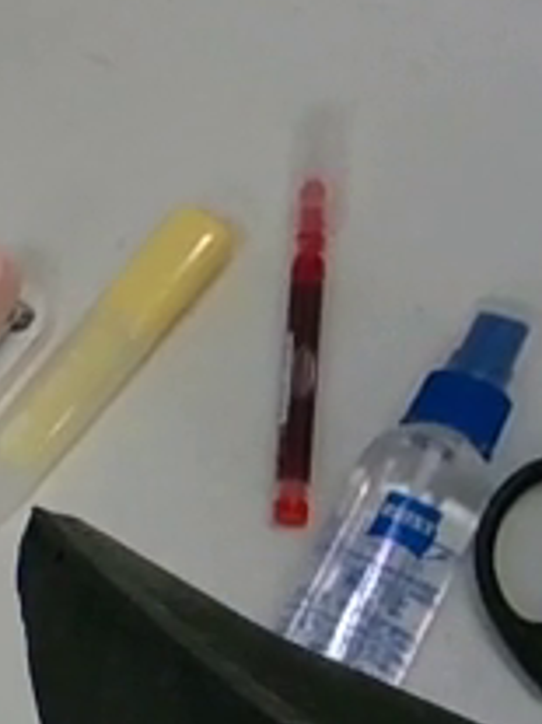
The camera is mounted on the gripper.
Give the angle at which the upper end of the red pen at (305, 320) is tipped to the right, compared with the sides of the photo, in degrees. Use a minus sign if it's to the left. 4
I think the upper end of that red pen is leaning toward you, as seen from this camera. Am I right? no
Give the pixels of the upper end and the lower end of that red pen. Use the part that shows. (321, 110) and (288, 527)
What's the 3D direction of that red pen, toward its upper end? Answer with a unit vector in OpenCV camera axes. [0.07, -0.87, 0.48]
